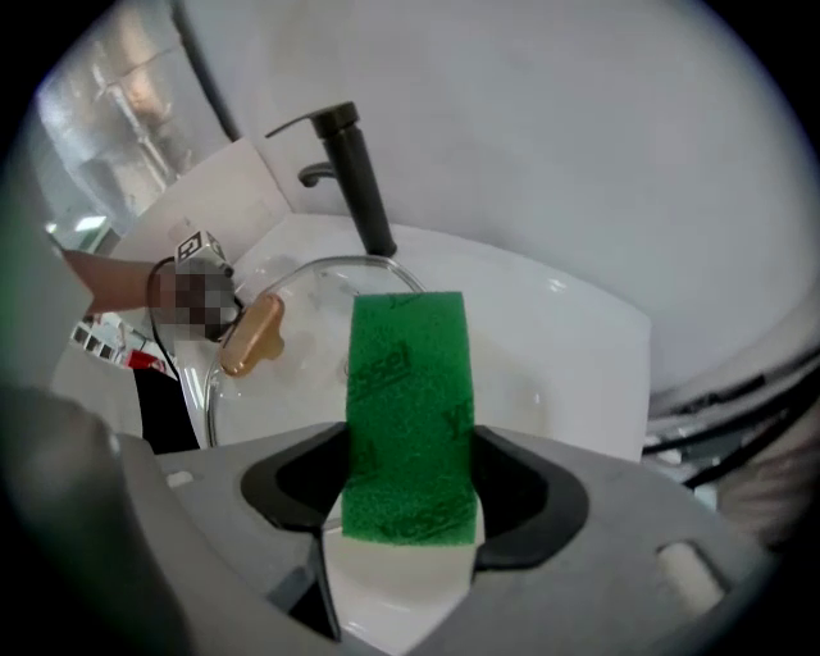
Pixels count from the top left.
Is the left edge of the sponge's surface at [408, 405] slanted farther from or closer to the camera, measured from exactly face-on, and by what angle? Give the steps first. Normal (right, down, forward): (-0.07, -0.35, -0.94)
Result: farther from the camera by 4 deg
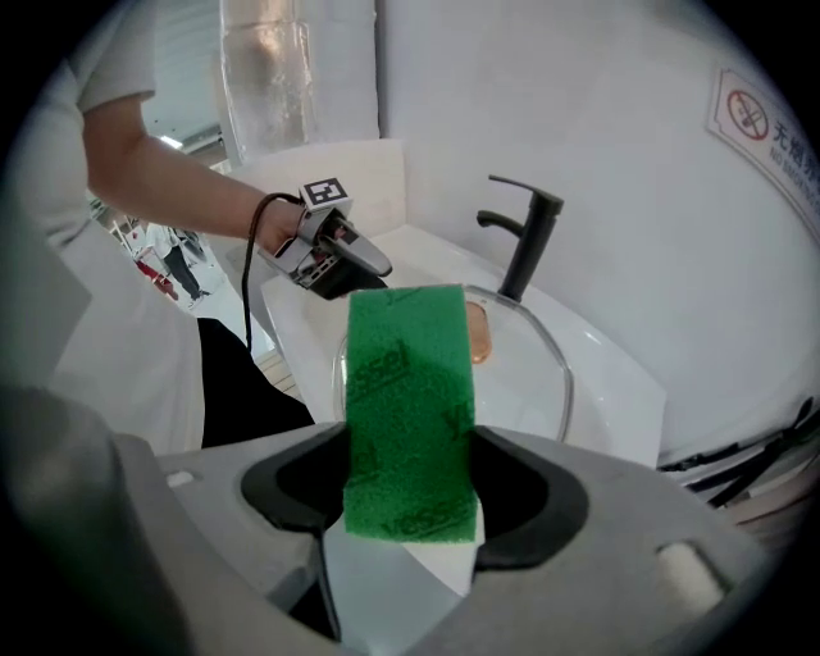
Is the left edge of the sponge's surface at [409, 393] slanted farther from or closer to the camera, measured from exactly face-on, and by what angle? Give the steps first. Normal (right, down, forward): (-0.03, -0.23, -0.97)
Result: farther from the camera by 2 deg
